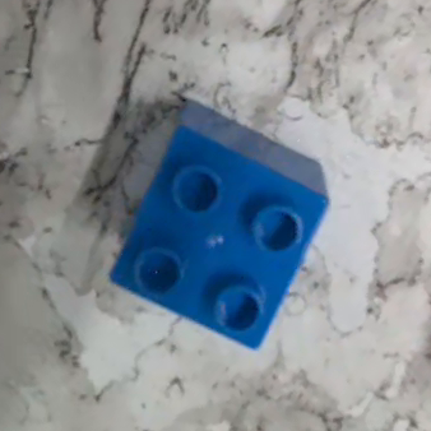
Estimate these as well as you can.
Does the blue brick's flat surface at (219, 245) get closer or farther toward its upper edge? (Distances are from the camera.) closer
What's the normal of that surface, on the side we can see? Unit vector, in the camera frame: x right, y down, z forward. [0.05, 0.36, -0.93]
